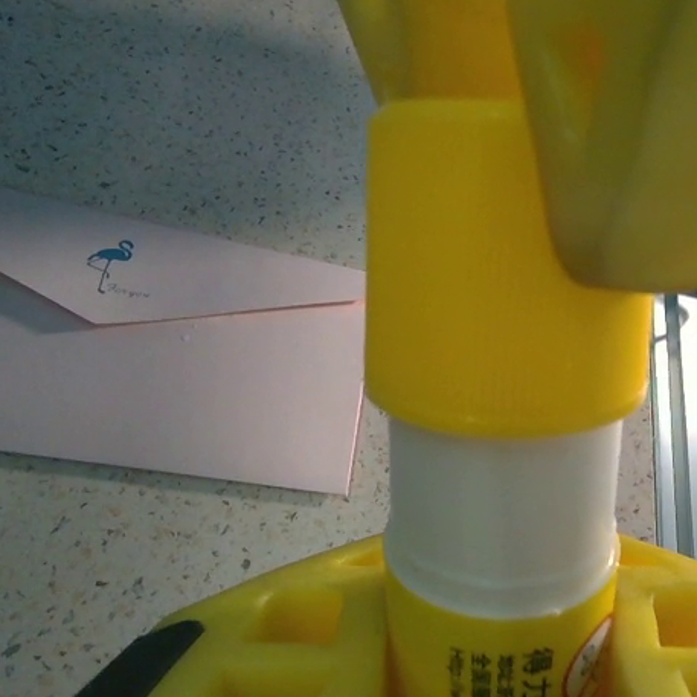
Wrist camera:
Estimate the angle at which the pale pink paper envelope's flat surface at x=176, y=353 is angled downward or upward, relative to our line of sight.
Up by 21 degrees.
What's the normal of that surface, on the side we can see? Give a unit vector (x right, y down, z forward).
x=0.16, y=-0.37, z=-0.92
